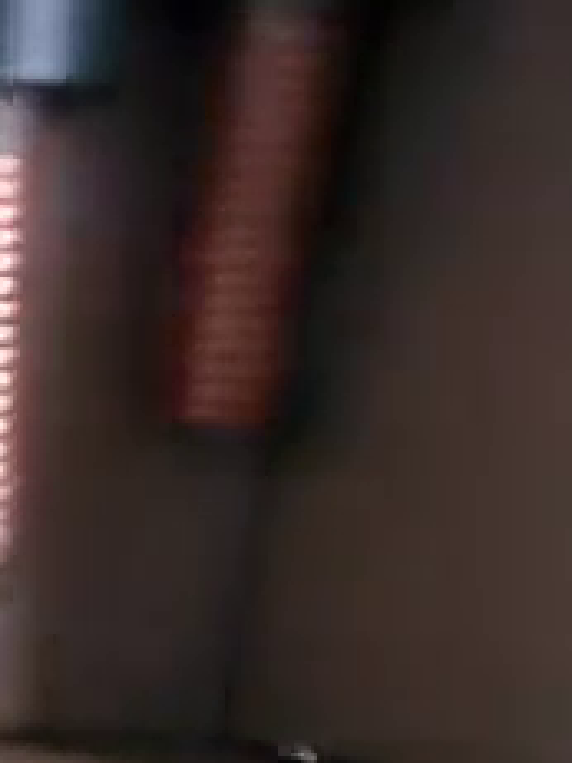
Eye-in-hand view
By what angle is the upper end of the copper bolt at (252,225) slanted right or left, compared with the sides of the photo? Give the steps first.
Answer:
Ends: upper (288,0); lower (218,431)
Result: 9 degrees right
